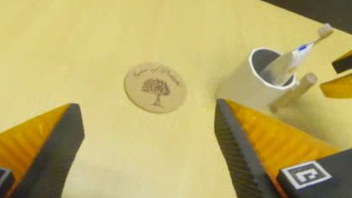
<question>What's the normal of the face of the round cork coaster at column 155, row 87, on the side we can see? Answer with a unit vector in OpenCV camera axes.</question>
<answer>[0.36, -0.43, -0.82]</answer>
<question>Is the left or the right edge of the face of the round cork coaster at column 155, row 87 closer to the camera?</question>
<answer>the left edge</answer>
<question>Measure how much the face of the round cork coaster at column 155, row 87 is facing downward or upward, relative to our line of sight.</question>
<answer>upward by 29°</answer>
